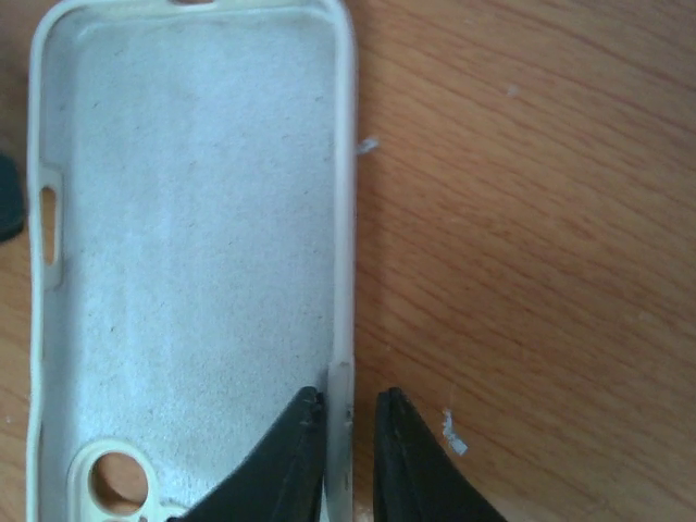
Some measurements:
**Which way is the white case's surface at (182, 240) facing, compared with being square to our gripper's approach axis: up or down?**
Up.

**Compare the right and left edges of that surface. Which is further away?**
Left.

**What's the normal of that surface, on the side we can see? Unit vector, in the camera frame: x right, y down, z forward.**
x=-0.17, y=0.02, z=-0.98

